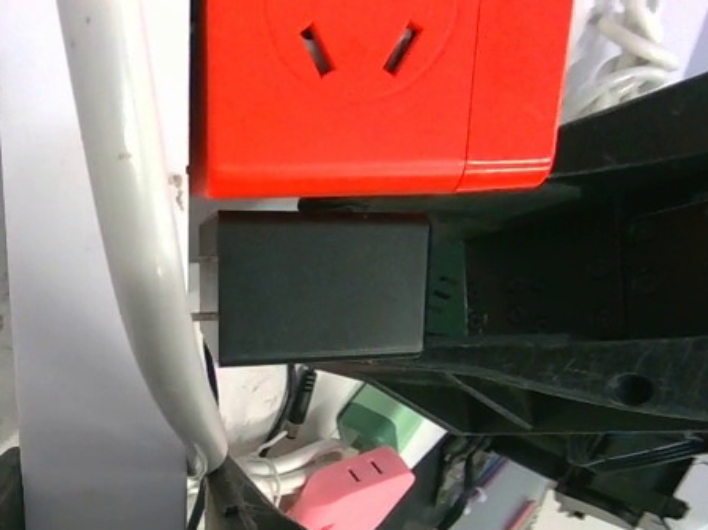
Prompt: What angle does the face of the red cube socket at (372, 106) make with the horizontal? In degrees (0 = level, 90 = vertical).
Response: 47°

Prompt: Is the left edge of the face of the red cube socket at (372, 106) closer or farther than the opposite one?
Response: closer

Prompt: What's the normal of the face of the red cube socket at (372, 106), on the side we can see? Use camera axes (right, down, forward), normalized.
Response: [0.26, 0.12, -0.96]

